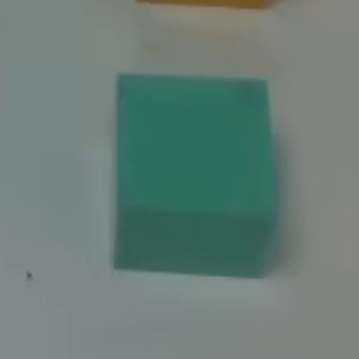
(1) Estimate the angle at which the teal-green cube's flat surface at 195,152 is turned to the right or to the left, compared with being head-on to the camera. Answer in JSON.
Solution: {"direction": "right", "degrees": 7}
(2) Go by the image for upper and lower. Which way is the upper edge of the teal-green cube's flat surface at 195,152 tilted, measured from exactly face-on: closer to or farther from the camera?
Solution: farther
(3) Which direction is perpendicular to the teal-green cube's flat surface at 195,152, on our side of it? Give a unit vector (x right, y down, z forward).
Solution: [0.09, -0.43, -0.90]
